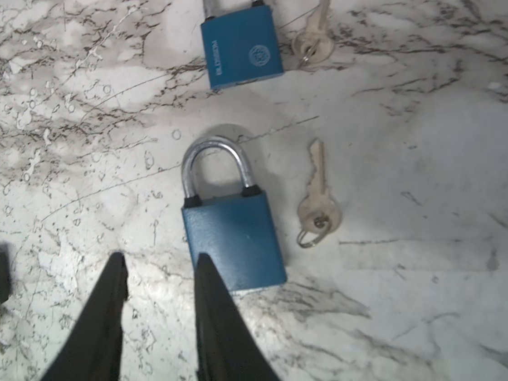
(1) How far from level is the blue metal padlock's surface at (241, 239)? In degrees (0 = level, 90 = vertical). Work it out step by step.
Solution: Normal (right, down, forward): [-0.03, 0.13, -0.99]
Up: [-0.06, 0.17, -0.98]
Result: 3 deg.
